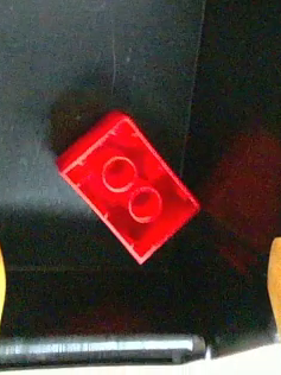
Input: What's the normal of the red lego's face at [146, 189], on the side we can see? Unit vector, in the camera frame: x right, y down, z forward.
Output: x=0.23, y=0.23, z=-0.95
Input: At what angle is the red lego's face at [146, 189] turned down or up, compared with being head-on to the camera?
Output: down by 14 deg
